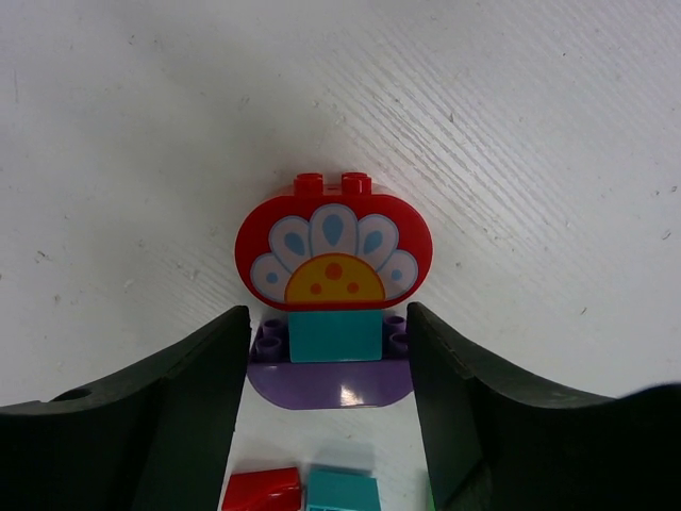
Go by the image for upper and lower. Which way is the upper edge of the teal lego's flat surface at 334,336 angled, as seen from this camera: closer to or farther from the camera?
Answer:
closer
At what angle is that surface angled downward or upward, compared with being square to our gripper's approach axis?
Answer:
34 degrees up
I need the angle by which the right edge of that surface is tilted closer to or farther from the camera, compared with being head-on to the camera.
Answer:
0 degrees
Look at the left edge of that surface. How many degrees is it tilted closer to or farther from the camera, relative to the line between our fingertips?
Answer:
1 degree closer
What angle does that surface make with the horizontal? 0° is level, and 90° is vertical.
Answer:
1 degree
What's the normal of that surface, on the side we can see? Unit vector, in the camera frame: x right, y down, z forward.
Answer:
[0.01, 0.27, -0.96]
